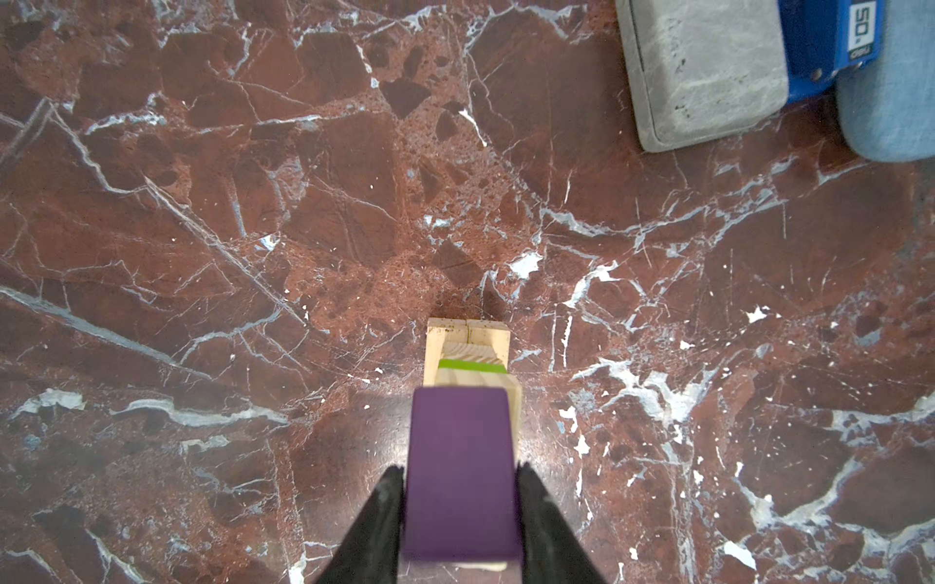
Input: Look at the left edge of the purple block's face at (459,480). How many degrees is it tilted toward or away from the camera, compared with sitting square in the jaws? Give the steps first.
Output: Normal (right, down, forward): (-0.06, -0.53, -0.85)
Line between the fingertips: (1.00, 0.00, 0.05)
Result: Away by 5 degrees.
